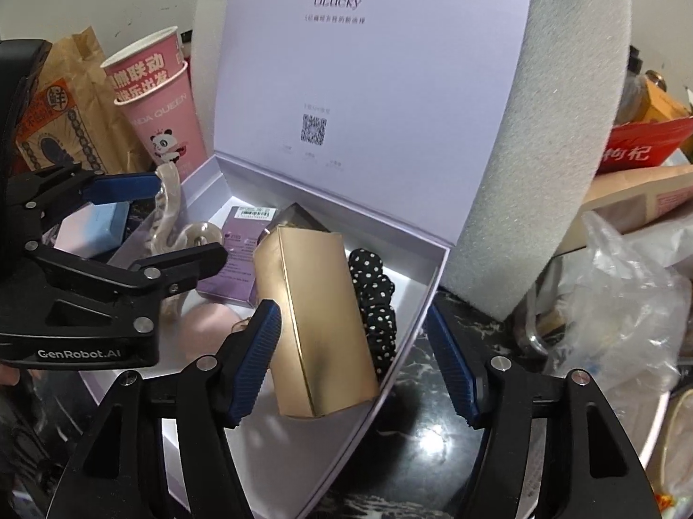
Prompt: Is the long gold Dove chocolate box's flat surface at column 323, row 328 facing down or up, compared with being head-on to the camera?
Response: Up

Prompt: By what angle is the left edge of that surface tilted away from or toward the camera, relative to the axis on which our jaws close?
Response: 37 deg toward the camera

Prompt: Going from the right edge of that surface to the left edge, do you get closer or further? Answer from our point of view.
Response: Closer

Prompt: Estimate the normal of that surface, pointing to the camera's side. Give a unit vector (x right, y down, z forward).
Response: x=0.59, y=-0.38, z=-0.71

